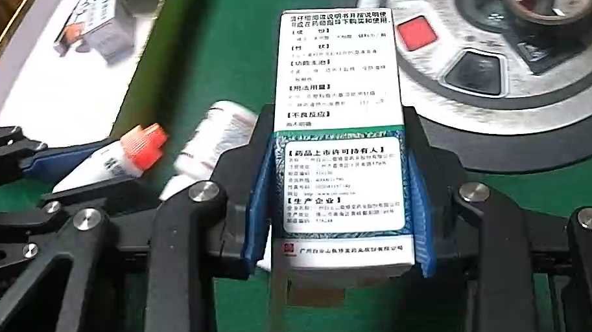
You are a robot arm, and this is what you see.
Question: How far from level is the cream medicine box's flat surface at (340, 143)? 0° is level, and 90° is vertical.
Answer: 17°

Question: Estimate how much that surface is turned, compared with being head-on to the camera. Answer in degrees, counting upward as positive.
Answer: 16

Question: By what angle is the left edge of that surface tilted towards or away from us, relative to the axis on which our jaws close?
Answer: 6° away from us

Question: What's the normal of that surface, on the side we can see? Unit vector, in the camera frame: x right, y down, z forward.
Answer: (-0.19, -0.22, -0.96)

